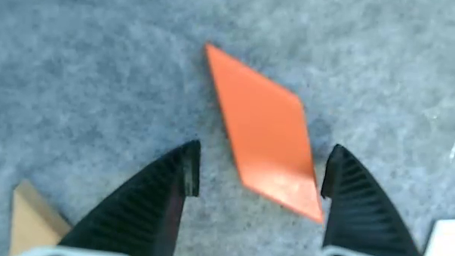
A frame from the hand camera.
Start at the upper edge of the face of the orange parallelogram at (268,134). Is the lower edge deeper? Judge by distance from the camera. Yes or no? Yes.
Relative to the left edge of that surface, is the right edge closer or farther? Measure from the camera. Farther.
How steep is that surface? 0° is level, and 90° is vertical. 1°.
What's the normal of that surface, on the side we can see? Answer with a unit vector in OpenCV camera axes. x=0.15, y=0.35, z=-0.92
